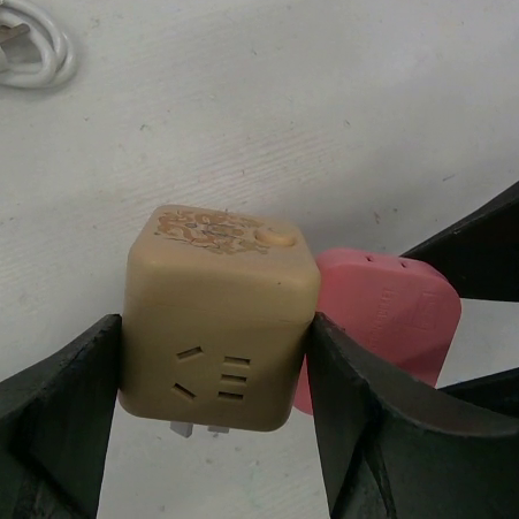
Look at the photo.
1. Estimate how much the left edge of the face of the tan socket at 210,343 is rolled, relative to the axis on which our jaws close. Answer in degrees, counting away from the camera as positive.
0
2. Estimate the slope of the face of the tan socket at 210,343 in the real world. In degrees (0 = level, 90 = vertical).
25 degrees.
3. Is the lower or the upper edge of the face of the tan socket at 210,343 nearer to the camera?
Upper.
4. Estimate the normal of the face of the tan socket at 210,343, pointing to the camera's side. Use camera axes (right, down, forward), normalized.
[0.06, 0.35, -0.93]
